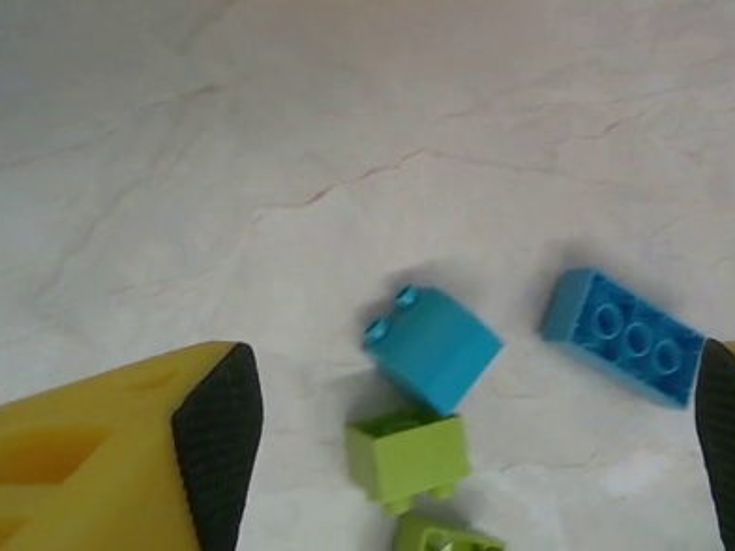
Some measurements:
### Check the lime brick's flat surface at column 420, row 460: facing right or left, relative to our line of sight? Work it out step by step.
Normal (right, down, forward): (0.32, 0.00, -0.95)
Result: Right

